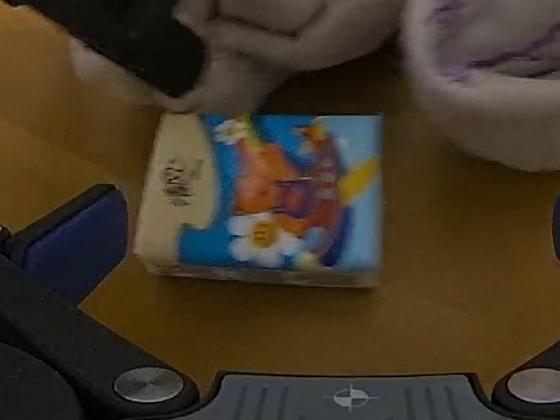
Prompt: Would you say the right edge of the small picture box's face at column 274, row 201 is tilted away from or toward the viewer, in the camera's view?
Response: toward the viewer

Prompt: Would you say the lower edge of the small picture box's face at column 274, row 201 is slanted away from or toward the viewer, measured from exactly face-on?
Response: toward the viewer

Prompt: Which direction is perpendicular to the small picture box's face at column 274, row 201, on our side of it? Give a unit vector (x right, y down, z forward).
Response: x=-0.14, y=-0.28, z=-0.95

